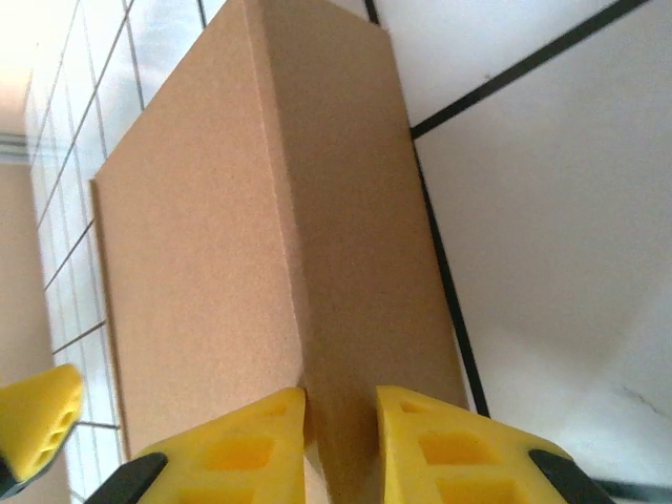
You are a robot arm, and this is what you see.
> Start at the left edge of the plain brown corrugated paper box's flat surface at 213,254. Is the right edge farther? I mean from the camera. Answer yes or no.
No.
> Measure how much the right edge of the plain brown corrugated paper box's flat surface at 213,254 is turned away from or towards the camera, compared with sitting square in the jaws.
Towards the camera by 45°.
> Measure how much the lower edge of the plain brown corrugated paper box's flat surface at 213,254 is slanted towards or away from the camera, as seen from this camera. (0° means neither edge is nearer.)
Away from the camera by 6°.
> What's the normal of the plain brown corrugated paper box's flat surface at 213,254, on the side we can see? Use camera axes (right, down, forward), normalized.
(-0.72, 0.04, -0.69)
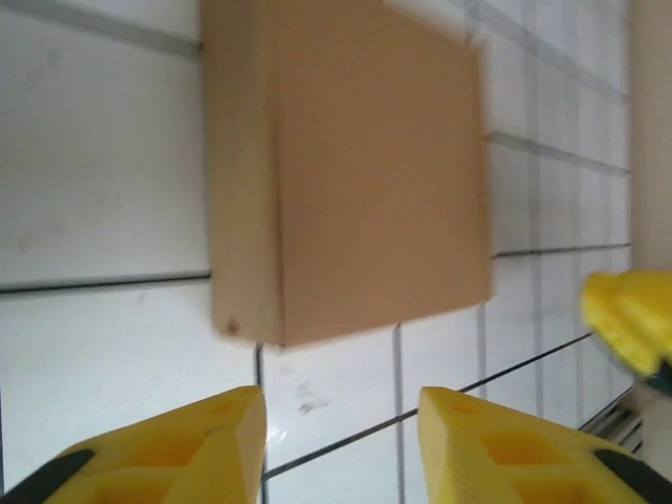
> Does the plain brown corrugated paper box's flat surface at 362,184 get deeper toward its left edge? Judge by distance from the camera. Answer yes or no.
No.
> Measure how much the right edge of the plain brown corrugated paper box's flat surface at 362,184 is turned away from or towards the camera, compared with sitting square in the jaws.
Away from the camera by 40°.
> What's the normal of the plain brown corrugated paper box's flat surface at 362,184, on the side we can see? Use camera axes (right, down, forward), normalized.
(0.64, -0.02, -0.77)
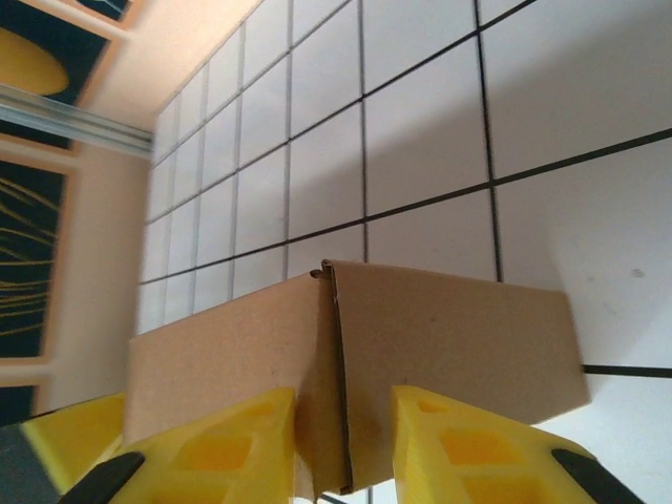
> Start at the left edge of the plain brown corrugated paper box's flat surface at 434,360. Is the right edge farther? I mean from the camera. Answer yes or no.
Yes.
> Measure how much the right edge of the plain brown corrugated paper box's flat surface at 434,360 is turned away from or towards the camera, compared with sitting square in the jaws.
Away from the camera by 43°.
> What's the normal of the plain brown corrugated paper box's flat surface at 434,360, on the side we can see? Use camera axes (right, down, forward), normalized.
(0.66, -0.25, -0.70)
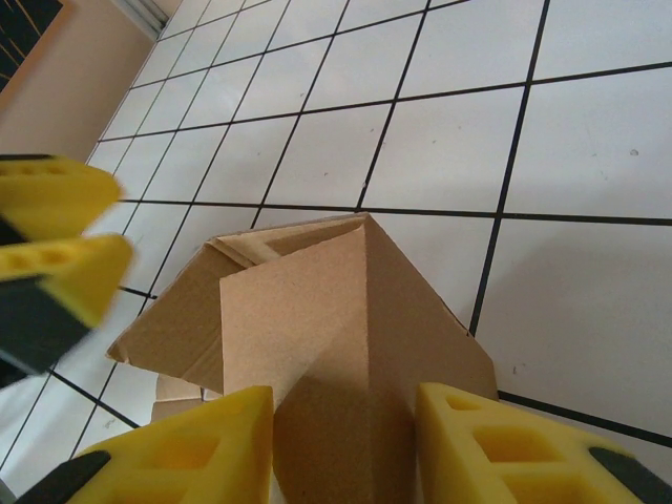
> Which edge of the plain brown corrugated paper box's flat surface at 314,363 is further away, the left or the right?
The left edge.
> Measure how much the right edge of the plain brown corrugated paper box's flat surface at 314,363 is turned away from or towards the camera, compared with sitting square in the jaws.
Towards the camera by 33°.
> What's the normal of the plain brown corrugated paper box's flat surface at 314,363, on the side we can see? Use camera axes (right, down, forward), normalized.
(-0.57, -0.28, -0.78)
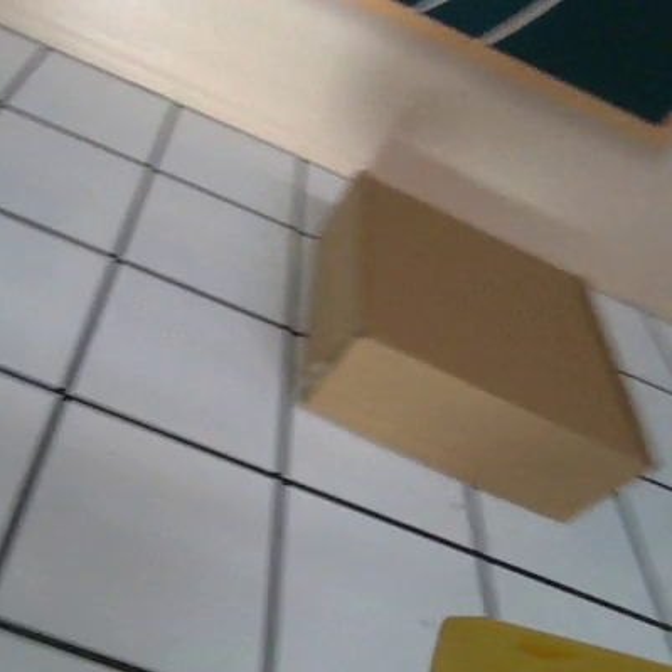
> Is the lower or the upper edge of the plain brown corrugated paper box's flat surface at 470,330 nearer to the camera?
The lower edge.
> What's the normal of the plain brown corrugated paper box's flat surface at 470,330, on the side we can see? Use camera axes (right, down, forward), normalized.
(0.50, -0.67, -0.55)
